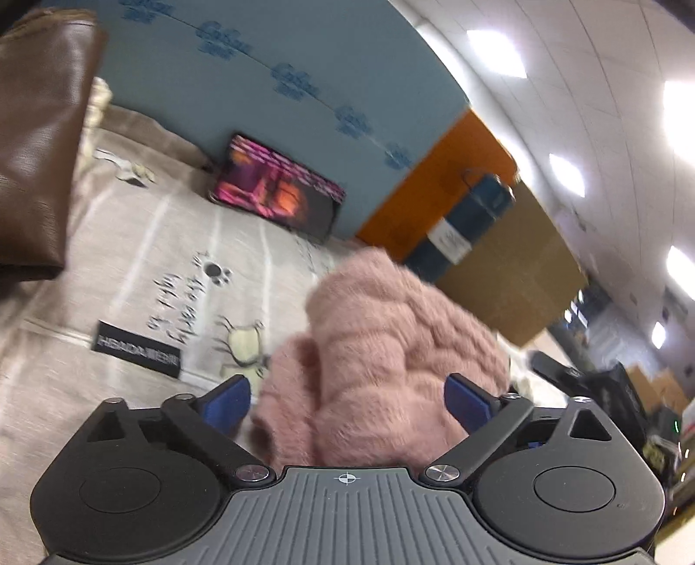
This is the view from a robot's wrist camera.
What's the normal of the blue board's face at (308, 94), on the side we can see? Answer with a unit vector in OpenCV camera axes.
x=0.42, y=0.67, z=-0.61
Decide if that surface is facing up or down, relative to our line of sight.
Down
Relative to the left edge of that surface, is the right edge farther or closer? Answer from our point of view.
Farther
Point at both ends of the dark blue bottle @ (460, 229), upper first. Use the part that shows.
(504, 181) and (416, 277)
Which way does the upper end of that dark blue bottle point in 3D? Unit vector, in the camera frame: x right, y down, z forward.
x=0.60, y=-0.71, z=-0.38
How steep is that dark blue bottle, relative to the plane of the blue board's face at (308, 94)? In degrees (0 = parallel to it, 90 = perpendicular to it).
1 degree
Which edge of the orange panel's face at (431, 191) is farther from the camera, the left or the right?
The right edge
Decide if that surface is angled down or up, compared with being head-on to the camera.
Down
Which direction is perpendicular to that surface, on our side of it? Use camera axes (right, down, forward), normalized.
x=0.13, y=0.59, z=-0.80
